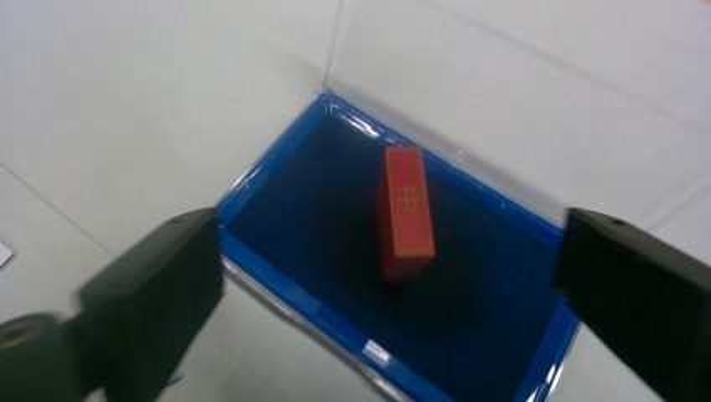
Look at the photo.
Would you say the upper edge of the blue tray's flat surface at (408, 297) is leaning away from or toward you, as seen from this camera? Away from me.
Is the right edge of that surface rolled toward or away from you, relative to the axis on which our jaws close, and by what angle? Away from me by 1°.
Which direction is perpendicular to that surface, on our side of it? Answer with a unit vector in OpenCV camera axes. [0.03, -0.39, -0.92]
